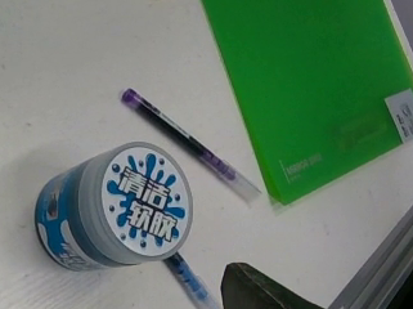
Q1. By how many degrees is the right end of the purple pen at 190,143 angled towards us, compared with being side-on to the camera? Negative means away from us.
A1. -30

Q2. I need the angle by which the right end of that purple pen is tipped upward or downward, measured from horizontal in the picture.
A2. 39° downward.

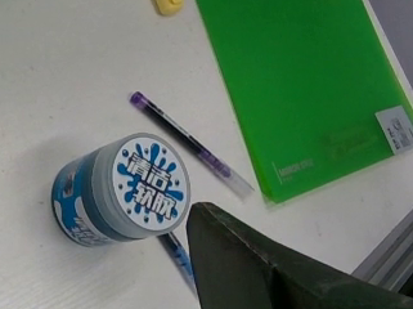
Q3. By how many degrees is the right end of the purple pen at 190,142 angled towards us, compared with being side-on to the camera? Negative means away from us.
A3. -28

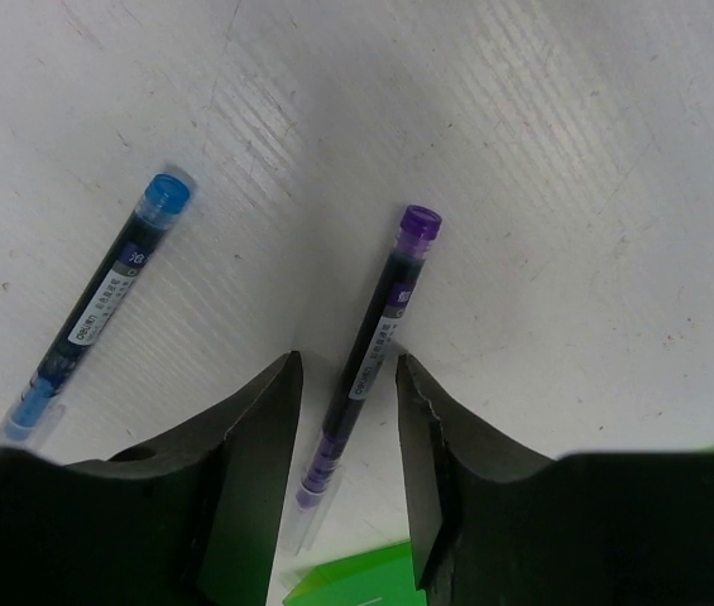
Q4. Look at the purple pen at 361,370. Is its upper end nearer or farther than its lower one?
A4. Nearer.

